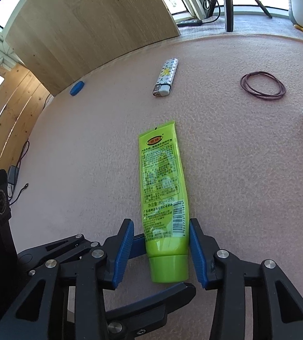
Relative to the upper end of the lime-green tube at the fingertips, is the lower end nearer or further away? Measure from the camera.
Nearer
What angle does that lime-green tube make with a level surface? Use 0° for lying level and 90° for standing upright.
5°
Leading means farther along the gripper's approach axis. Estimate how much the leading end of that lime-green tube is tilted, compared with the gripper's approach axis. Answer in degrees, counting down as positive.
-48
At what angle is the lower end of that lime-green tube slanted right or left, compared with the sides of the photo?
Right by 5°
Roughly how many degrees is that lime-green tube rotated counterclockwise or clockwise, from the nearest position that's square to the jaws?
Counterclockwise by 5°
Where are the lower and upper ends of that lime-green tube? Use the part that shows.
(170,283) and (156,122)
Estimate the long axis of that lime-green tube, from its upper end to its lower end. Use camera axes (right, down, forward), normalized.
(0.04, 0.85, -0.52)
